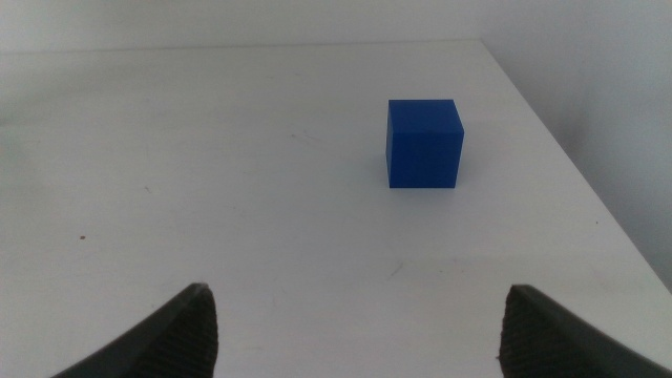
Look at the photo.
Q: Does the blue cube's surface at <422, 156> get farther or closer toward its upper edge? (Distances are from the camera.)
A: Closer
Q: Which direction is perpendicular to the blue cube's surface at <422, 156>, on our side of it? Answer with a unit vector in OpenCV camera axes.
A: x=0.00, y=0.61, z=-0.79
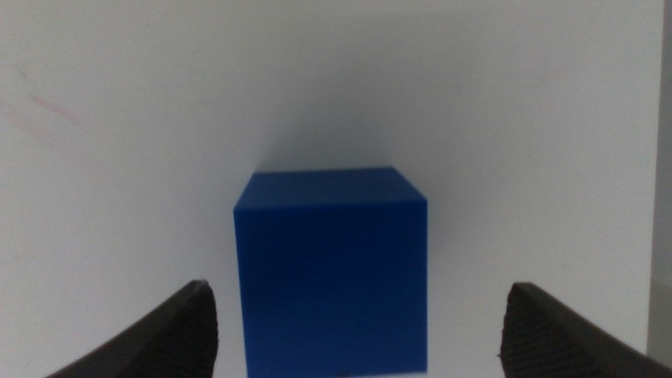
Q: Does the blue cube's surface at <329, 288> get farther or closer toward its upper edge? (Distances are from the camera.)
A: Closer
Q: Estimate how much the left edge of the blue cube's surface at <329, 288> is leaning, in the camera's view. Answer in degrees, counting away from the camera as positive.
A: -1
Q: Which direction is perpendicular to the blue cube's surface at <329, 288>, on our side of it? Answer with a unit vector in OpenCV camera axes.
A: x=0.03, y=0.25, z=-0.97
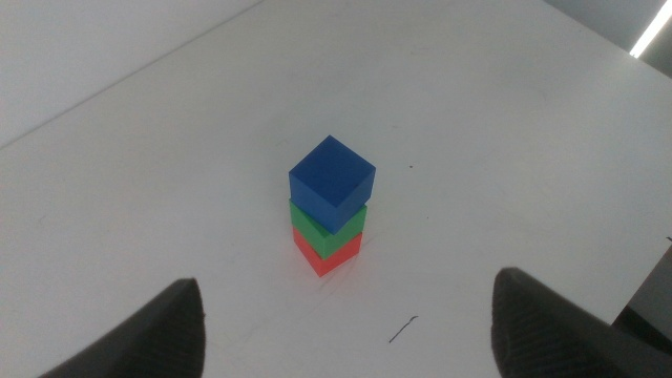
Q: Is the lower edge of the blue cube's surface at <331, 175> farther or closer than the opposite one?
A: Closer
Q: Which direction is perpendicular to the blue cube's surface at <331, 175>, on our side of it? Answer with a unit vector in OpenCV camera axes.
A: x=-0.02, y=-0.48, z=-0.88
